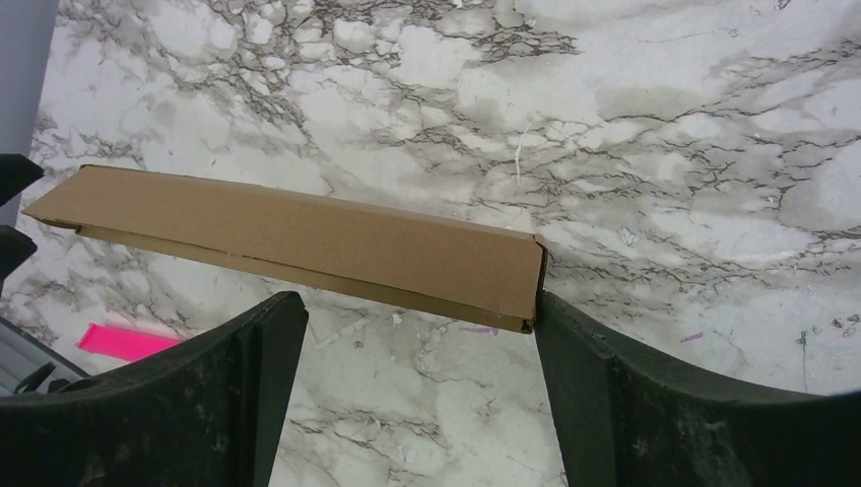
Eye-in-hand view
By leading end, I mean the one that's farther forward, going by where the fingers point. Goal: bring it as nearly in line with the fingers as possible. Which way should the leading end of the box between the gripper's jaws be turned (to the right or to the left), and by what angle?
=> Turn it right by 74 degrees.
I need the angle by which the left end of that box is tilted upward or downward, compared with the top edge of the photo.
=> Up by 11 degrees.
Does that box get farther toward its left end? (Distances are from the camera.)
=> Yes.
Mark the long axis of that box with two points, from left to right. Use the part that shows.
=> 30,185 and 541,286
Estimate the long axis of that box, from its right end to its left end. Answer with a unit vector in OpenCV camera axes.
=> (-0.96, -0.18, 0.23)
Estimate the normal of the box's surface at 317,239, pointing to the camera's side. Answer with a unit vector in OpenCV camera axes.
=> (-0.08, -0.59, -0.80)
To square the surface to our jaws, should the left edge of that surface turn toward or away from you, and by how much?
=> Turn it toward me by 4 degrees.
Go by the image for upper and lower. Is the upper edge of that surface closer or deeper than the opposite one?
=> Deeper.
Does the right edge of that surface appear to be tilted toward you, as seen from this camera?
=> Yes.
